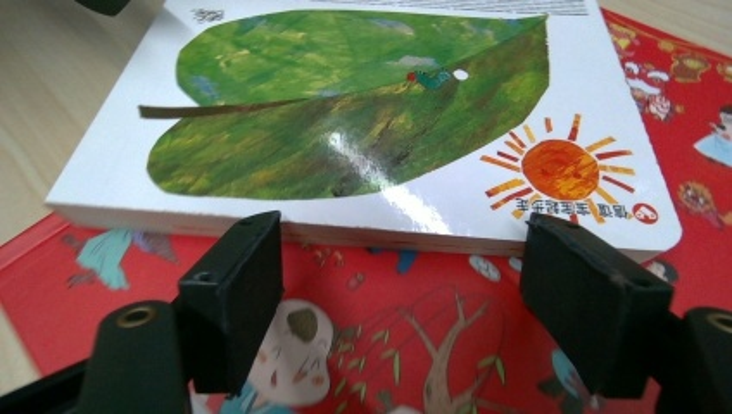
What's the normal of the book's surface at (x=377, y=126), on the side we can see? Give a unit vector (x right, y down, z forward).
x=-0.01, y=-0.48, z=-0.88
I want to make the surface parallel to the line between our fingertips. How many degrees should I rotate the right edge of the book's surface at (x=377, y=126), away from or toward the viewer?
turn it away from the viewer by 1°
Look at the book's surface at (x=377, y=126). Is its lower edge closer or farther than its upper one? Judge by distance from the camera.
closer
